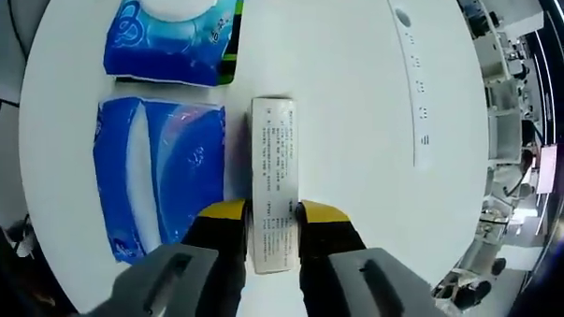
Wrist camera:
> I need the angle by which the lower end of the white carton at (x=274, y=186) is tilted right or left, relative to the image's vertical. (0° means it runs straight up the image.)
0 degrees
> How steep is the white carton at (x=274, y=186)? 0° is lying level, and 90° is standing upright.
10 degrees
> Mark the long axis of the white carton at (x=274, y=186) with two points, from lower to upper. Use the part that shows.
(x=275, y=273) and (x=274, y=98)
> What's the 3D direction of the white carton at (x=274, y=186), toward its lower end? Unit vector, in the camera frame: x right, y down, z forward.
(0.01, 1.00, -0.07)
